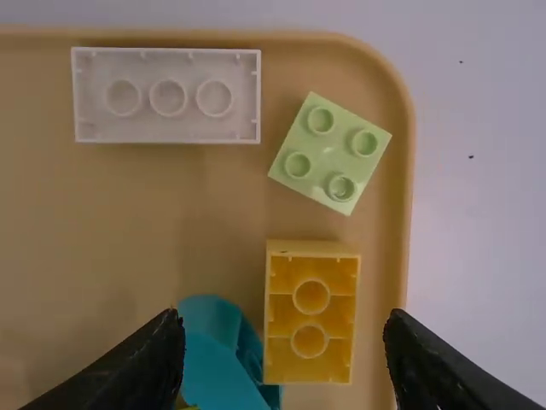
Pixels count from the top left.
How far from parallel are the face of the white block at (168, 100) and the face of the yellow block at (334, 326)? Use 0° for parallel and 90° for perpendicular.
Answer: 3 deg
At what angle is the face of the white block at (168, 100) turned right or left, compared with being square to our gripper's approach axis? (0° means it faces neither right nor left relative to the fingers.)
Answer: right by 1 deg
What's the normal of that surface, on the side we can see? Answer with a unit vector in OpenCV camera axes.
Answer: [-0.01, 0.12, -0.99]
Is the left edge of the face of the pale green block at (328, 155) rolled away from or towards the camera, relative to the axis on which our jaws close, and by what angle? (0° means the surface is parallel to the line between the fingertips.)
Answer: towards the camera by 2 deg
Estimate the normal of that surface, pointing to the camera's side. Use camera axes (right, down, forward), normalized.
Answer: [0.01, 0.13, -0.99]
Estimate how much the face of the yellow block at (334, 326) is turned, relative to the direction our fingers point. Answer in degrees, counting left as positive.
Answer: -3
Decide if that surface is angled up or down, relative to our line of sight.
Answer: down
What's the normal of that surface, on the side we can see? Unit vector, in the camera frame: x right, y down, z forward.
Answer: [0.03, 0.07, -1.00]
